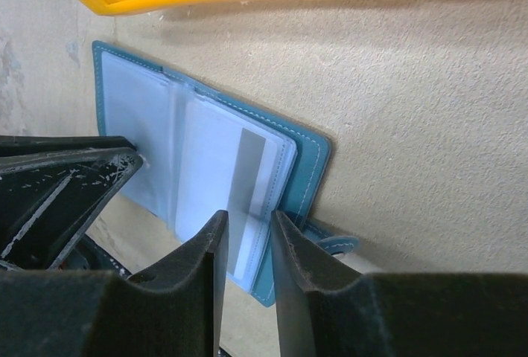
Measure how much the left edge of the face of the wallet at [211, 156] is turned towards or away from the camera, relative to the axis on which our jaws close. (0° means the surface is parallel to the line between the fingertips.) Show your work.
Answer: Normal (right, down, forward): x=-0.56, y=0.33, z=-0.76
Line between the fingertips: x=1.00, y=0.00, z=0.03
Result: away from the camera by 36°
